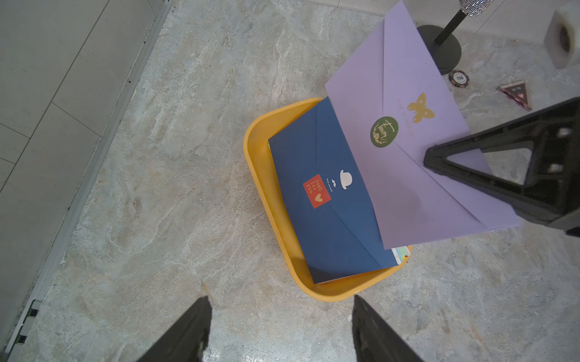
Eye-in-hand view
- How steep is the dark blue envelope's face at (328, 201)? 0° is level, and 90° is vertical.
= 44°
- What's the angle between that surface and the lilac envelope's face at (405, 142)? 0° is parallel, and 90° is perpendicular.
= 12°
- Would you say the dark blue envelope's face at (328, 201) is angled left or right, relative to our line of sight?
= Left
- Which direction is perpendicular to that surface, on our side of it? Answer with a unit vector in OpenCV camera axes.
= [-0.57, 0.01, -0.82]
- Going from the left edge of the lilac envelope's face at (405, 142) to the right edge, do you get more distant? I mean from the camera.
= No
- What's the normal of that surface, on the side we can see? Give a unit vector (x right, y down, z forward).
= [-0.72, 0.09, -0.69]
